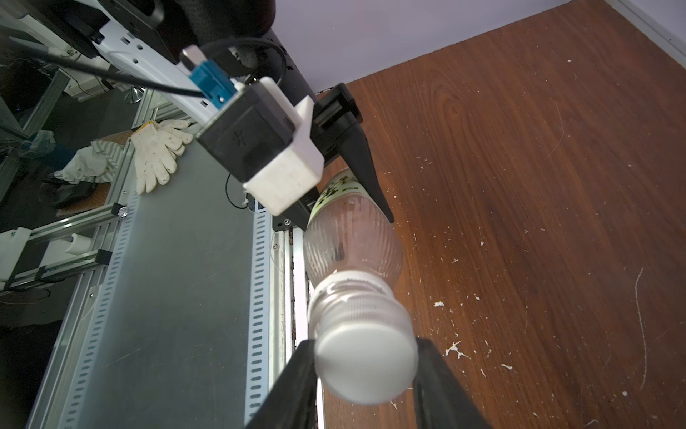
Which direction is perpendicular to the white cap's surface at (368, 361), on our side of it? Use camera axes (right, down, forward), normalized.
x=-0.07, y=0.23, z=-0.97

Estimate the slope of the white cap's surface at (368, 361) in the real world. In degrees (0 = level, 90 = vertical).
41 degrees

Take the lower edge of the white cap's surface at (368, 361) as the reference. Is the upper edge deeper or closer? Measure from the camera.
closer

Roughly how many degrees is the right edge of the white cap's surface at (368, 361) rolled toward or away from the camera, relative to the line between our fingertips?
1 degree toward the camera

